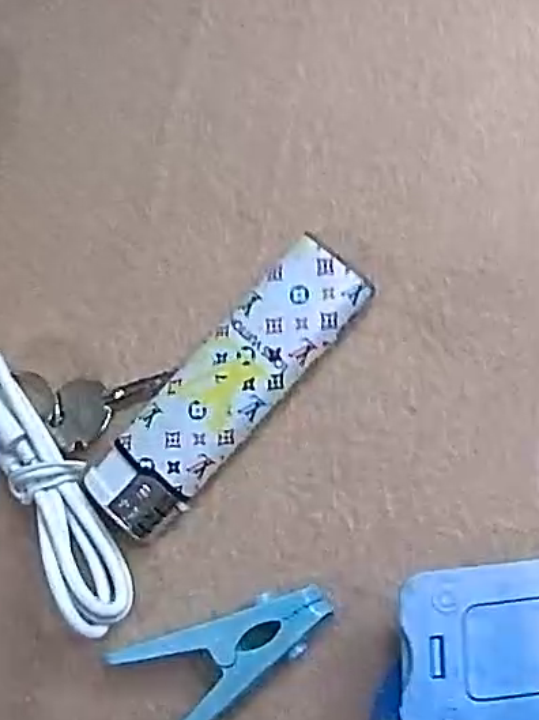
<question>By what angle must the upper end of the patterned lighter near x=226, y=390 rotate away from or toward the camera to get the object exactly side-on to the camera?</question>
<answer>turn it 8° away from the camera</answer>
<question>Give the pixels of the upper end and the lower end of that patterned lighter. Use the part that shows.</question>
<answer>x=341, y=259 and x=109, y=518</answer>
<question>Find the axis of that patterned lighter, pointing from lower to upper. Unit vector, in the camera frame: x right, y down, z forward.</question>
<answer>x=0.66, y=-0.75, z=-0.08</answer>
